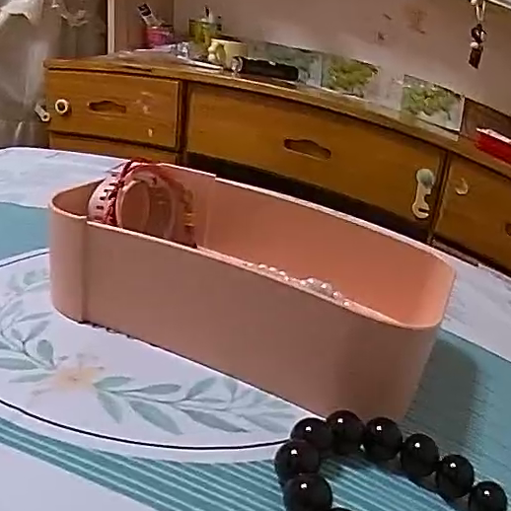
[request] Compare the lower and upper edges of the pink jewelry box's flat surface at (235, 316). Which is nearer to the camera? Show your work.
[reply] Normal (right, down, forward): [-0.36, 0.26, -0.90]
Result: The upper edge
